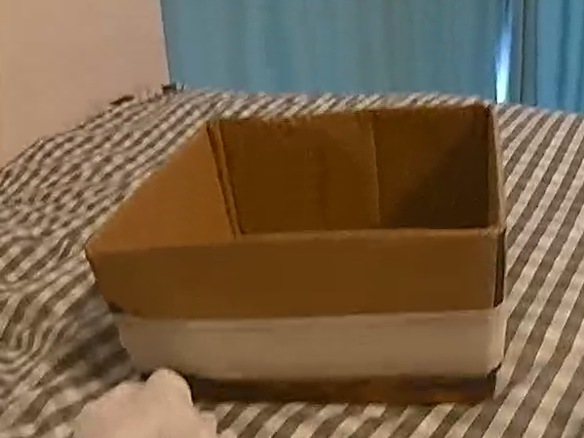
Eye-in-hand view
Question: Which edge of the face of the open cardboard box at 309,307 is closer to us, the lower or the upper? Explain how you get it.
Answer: Normal (right, down, forward): [-0.22, 0.47, -0.86]
Result: The upper edge

